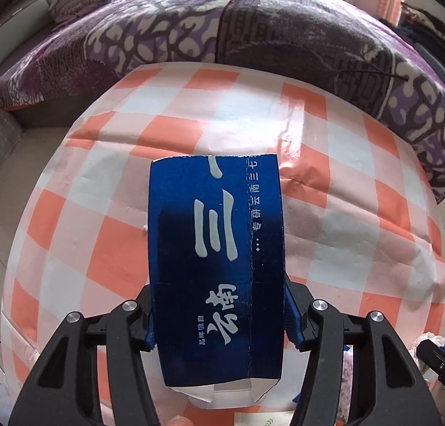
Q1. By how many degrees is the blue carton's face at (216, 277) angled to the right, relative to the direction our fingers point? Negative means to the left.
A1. 8

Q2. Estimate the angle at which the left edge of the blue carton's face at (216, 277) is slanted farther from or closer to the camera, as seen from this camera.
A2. Closer by 6°

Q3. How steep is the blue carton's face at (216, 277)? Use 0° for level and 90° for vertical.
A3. 11°

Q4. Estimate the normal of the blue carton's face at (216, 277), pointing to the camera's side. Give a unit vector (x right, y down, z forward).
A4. [0.13, -0.16, -0.98]

